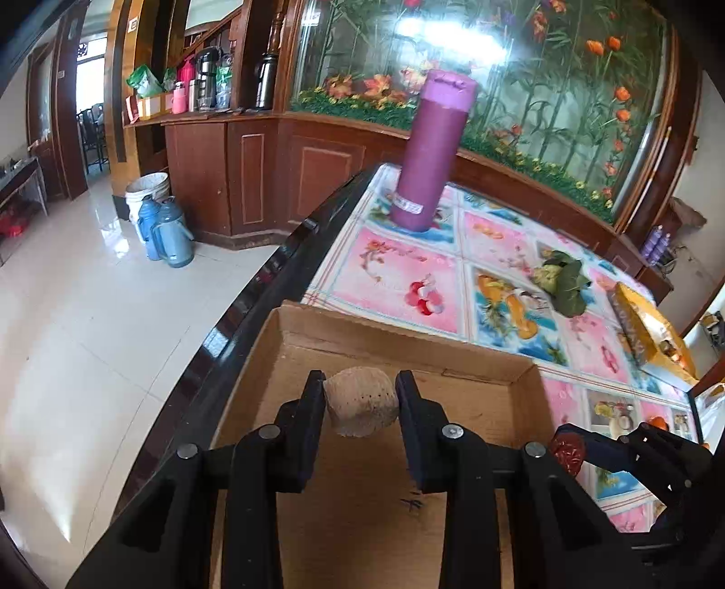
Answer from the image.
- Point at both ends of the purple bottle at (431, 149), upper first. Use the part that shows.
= (455, 72) and (405, 228)
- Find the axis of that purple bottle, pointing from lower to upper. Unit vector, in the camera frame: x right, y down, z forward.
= x=0.20, y=-0.70, z=-0.68
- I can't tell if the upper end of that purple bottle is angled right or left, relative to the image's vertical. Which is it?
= right
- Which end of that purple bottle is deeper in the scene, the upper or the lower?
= lower
